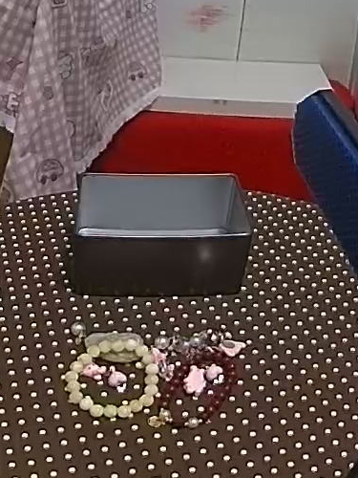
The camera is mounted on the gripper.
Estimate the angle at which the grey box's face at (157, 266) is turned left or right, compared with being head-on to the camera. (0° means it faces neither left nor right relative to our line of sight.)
4° right.
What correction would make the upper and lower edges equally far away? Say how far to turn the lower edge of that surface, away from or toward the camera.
Turn it 41° toward the camera.
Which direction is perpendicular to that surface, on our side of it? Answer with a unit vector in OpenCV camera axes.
x=0.09, y=0.62, z=-0.78
